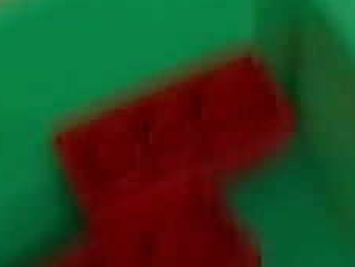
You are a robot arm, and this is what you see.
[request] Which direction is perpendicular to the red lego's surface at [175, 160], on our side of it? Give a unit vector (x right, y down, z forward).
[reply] x=-0.06, y=-0.50, z=-0.86
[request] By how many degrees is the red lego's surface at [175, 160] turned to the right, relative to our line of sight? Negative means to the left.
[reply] -4
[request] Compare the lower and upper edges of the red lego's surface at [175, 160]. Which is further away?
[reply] upper
